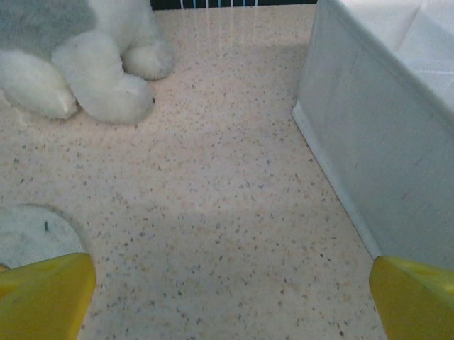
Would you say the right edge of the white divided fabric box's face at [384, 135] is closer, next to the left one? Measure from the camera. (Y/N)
Y
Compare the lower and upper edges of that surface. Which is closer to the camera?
Upper.
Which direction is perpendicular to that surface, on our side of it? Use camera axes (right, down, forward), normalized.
x=-0.98, y=0.20, z=-0.09
